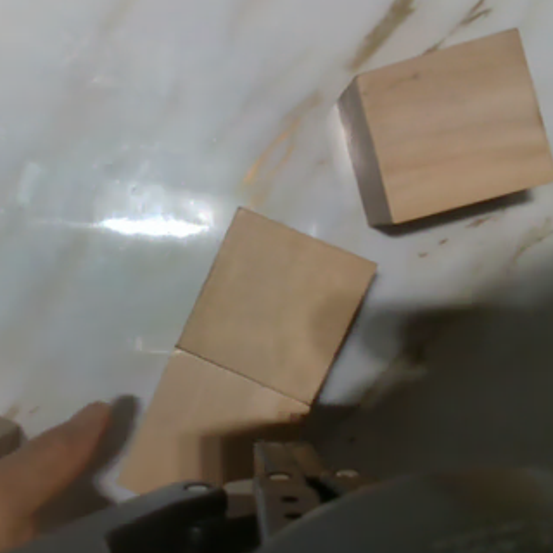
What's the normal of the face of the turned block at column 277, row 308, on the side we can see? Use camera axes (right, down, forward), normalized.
[0.03, 0.02, -1.00]
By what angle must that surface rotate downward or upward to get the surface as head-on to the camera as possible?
Turn it up by 4 deg.
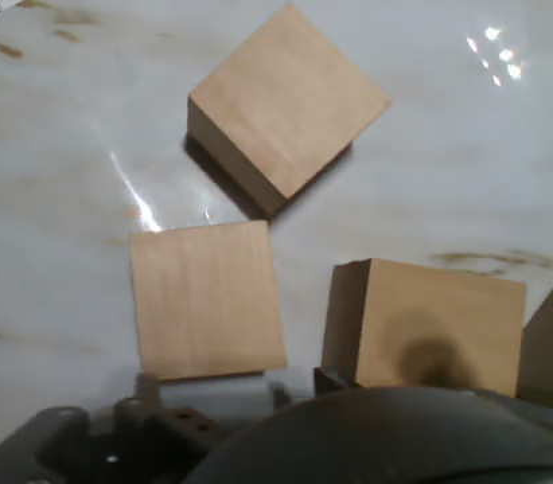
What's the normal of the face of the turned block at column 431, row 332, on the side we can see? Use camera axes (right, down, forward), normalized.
[0.16, -0.10, -0.98]
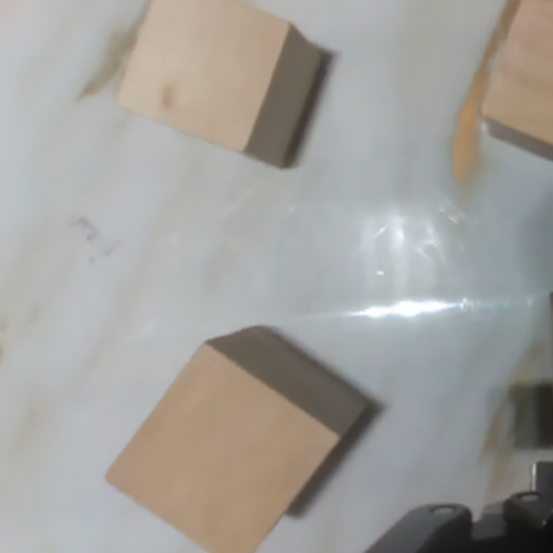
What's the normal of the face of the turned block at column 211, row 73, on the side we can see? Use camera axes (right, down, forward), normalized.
[-0.25, 0.05, -0.97]
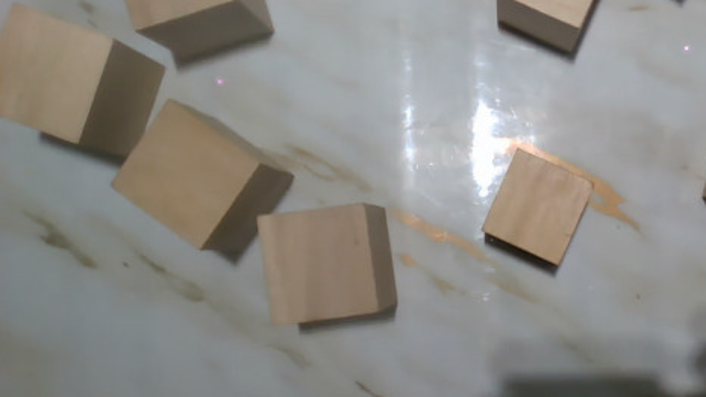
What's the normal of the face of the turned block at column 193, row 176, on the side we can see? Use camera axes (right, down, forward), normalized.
[-0.22, -0.08, -0.97]
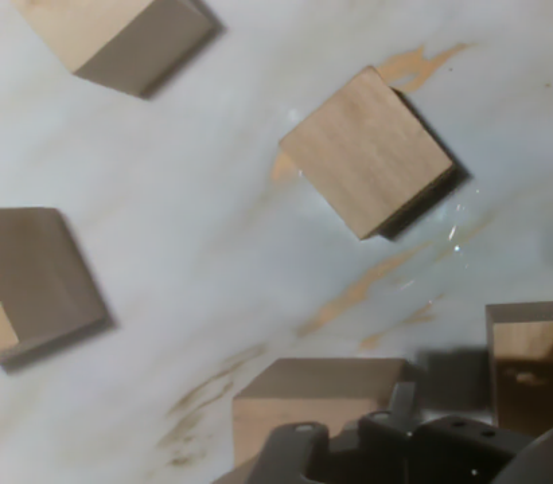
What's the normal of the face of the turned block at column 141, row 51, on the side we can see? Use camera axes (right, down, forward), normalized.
[0.63, 0.76, -0.15]
